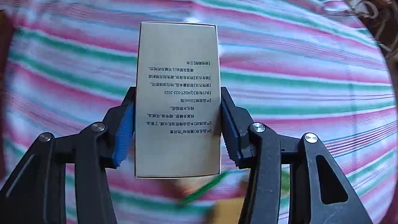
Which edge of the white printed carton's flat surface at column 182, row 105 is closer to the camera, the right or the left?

The left edge.

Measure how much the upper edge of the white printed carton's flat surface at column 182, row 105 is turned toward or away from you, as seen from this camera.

3 degrees away from me.

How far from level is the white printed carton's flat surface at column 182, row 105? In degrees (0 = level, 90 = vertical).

11 degrees.

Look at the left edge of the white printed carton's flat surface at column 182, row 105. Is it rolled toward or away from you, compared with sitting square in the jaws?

Toward me.

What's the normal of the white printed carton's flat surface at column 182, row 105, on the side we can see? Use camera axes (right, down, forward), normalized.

(0.27, -0.03, -0.96)

